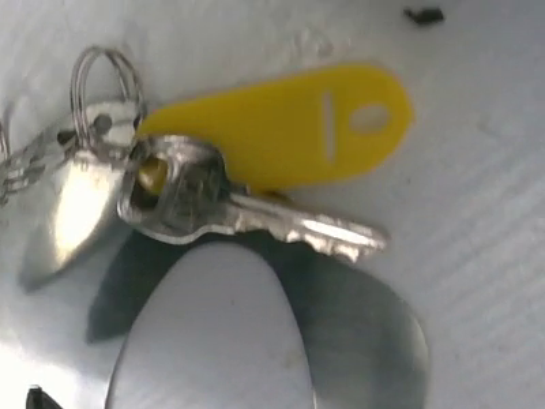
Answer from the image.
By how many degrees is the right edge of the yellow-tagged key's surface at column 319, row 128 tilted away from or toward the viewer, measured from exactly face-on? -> 1 degree toward
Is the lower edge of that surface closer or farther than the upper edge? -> Farther
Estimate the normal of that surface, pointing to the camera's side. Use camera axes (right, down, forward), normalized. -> [-0.08, 0.29, -0.95]
